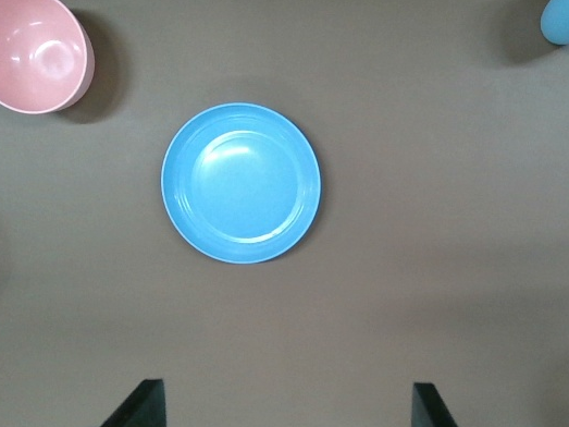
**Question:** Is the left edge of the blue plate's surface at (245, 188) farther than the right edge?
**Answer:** Yes.

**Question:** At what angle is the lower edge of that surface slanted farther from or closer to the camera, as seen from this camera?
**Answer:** 3° farther from the camera.

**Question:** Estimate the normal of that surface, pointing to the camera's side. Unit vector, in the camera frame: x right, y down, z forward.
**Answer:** (-0.09, 0.10, -0.99)

